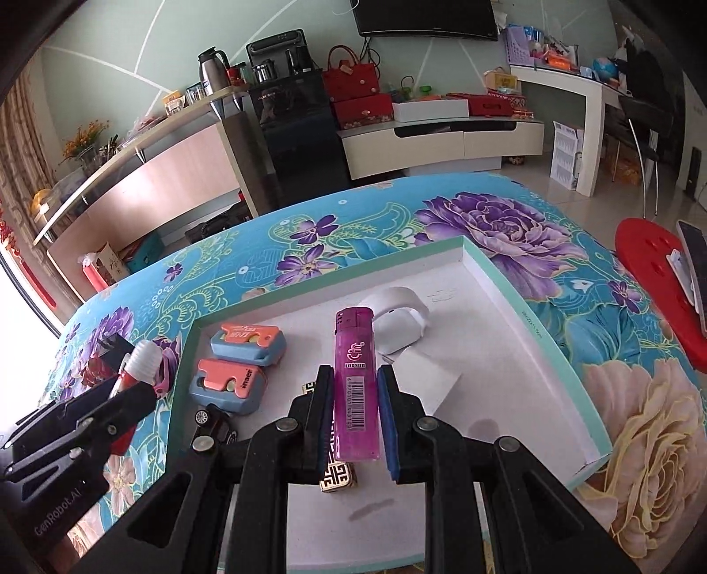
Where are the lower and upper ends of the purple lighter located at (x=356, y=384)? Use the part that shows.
(x=356, y=461) and (x=355, y=307)

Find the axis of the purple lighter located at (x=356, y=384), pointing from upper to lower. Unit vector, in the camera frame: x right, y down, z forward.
(0.00, 0.71, -0.71)

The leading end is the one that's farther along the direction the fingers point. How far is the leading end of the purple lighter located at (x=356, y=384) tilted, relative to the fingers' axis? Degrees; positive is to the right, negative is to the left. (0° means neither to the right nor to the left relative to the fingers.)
0

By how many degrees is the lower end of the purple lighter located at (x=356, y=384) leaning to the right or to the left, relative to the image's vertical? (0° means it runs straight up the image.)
0°

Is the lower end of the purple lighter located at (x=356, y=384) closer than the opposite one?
Yes

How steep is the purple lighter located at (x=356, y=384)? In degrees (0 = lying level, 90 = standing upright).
1°

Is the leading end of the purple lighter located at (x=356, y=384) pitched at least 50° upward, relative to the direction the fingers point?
No

